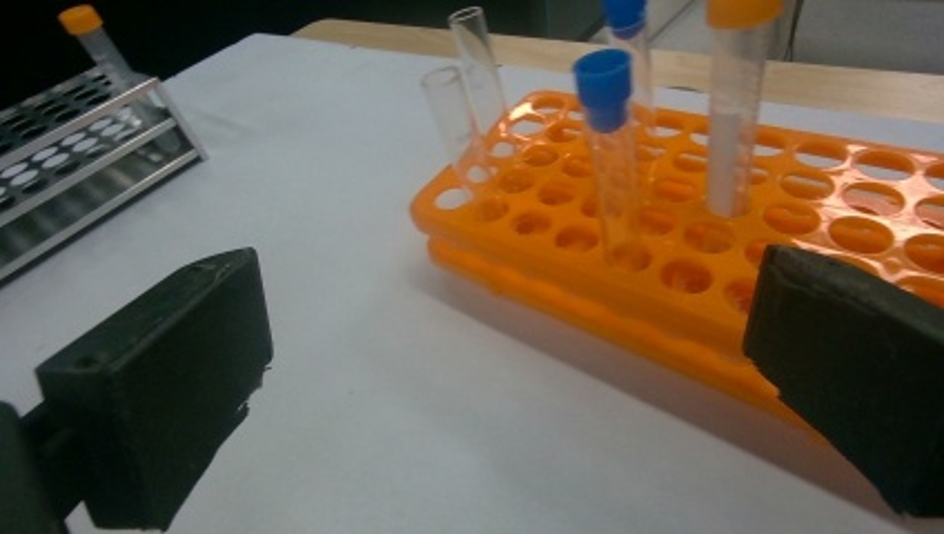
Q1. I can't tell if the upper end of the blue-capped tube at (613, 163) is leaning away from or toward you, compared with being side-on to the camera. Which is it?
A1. toward

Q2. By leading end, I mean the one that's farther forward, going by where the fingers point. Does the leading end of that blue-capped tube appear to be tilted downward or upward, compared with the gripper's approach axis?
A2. down

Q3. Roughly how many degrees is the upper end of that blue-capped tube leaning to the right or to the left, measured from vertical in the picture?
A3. 7 degrees left

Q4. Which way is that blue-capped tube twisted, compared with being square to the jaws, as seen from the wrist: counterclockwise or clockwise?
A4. CCW

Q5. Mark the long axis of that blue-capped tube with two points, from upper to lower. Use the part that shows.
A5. (599, 50) and (626, 269)

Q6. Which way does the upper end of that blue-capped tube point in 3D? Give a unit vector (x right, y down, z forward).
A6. [-0.30, -0.61, -0.73]

